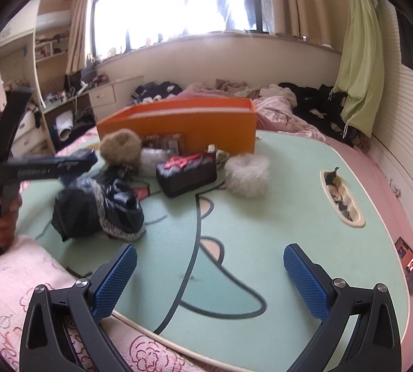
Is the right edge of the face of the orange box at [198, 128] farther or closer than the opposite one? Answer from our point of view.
closer
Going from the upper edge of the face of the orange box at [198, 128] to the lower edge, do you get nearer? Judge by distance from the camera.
no
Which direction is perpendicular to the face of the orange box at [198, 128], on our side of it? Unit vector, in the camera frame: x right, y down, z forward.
x=-0.18, y=0.57, z=-0.80
